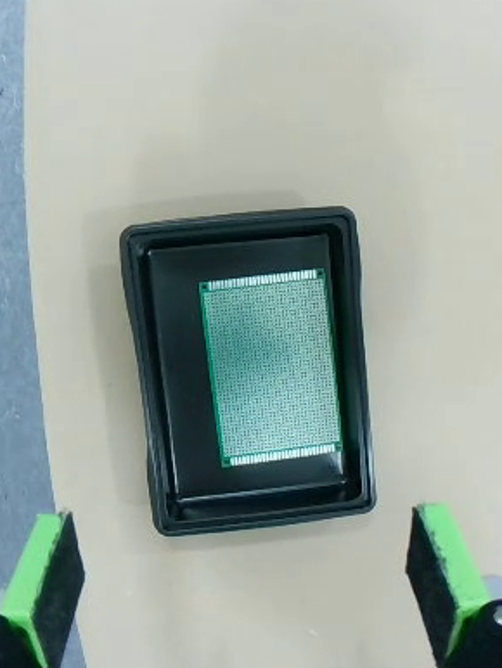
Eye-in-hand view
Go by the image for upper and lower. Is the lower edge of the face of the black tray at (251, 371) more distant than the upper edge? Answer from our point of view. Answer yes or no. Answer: Yes
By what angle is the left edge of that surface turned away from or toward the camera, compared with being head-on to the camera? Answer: Toward the camera by 5°
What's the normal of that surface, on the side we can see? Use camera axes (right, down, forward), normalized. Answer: x=0.08, y=0.10, z=-0.99
